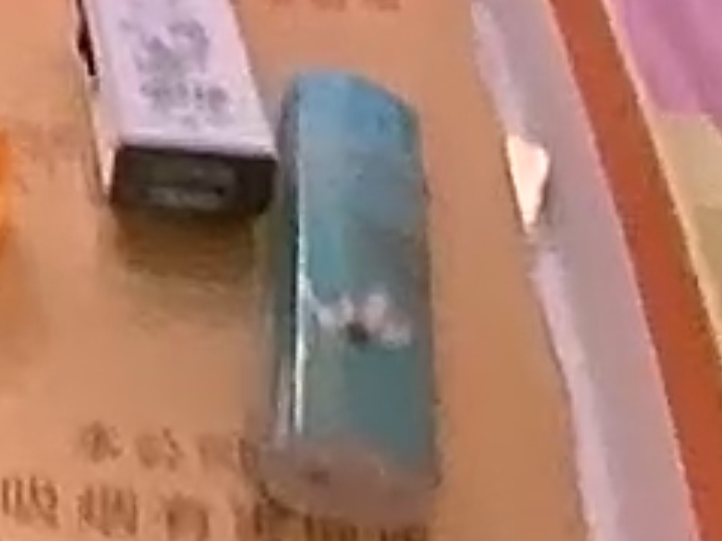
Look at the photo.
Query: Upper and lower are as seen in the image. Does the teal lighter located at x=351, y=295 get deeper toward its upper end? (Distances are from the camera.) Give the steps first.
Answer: Ends: upper x=350, y=70; lower x=345, y=520
Axis, lower to upper (right, down, forward): (0.00, -0.66, 0.75)
Result: Yes
